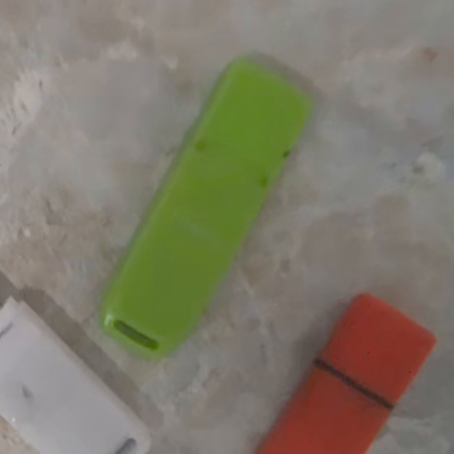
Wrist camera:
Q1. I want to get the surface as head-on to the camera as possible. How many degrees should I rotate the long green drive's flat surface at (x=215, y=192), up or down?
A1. Turn it 2° up.

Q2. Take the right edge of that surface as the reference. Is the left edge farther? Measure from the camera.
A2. No.

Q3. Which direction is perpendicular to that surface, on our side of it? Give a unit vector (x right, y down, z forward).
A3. x=0.32, y=0.07, z=-0.94

